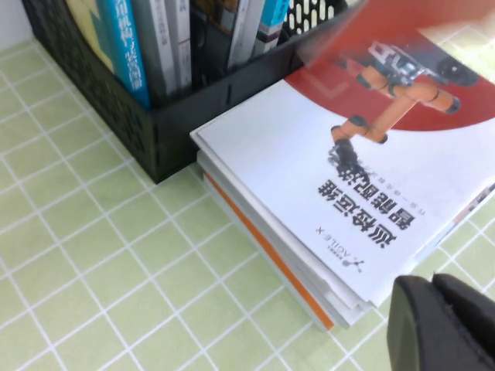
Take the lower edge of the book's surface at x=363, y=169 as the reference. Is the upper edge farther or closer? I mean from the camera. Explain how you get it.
Normal (right, down, forward): x=0.05, y=-0.54, z=-0.84
Result: farther

